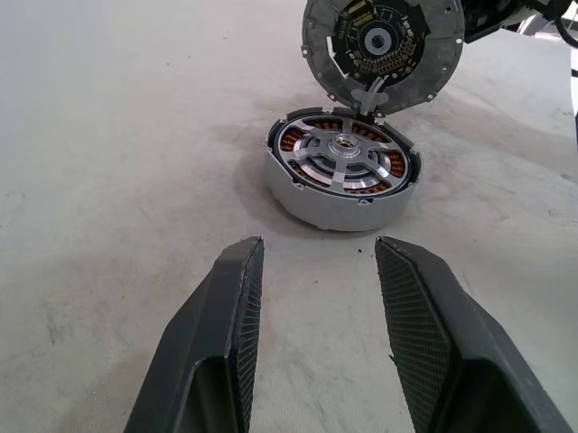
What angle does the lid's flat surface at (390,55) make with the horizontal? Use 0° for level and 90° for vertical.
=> 86 deg
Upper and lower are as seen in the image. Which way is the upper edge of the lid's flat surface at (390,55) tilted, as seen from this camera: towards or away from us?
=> towards us
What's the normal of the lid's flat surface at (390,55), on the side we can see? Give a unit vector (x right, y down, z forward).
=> [-0.36, 0.57, -0.74]
